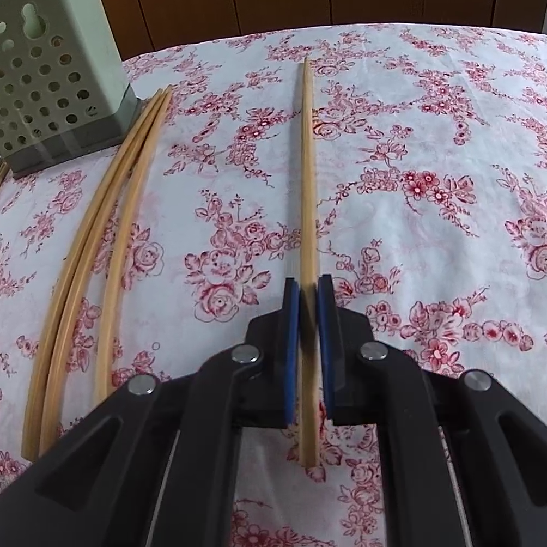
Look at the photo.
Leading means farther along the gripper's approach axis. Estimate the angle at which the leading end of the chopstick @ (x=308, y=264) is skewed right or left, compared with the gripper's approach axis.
0 degrees.
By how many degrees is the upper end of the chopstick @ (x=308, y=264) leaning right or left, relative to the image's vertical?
1 degree left.
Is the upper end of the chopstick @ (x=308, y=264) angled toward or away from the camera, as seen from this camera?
Away.
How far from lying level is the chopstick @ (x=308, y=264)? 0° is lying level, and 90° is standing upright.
1 degree.
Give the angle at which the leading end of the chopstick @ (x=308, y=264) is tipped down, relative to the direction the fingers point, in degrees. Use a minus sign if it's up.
-34
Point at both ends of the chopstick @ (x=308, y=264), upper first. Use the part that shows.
(x=307, y=58) and (x=310, y=467)
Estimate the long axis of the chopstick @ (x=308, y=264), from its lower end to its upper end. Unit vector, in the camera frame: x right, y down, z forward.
x=0.05, y=-0.87, z=0.49
